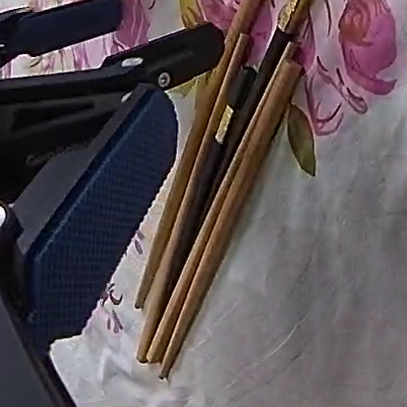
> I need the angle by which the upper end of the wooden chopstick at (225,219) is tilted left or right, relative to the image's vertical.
23° right.
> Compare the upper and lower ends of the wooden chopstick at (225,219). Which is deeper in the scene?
The lower end.
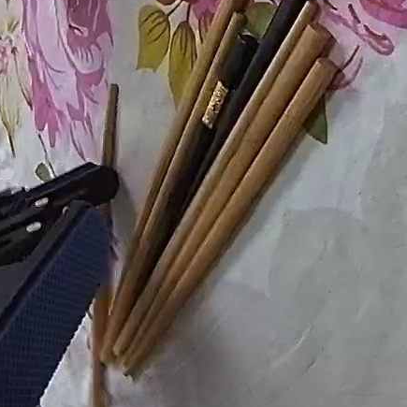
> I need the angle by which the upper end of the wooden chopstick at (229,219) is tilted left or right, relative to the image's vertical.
33° right.
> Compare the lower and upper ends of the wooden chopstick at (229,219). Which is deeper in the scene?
The lower end.
